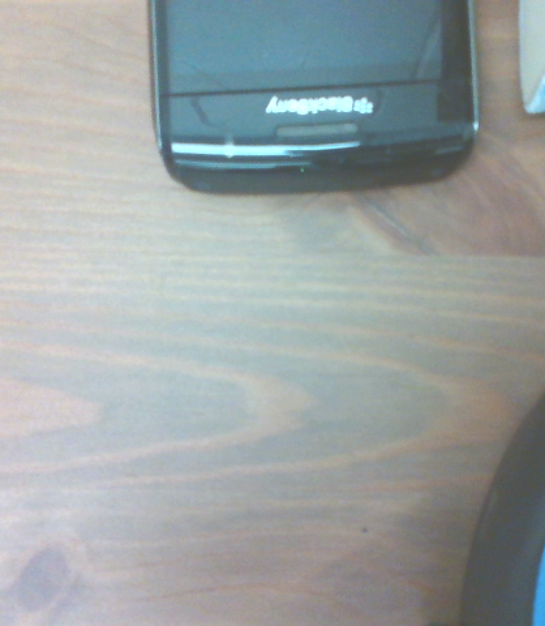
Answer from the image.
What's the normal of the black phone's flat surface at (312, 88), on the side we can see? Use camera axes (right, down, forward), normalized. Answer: x=-0.04, y=-0.04, z=-1.00
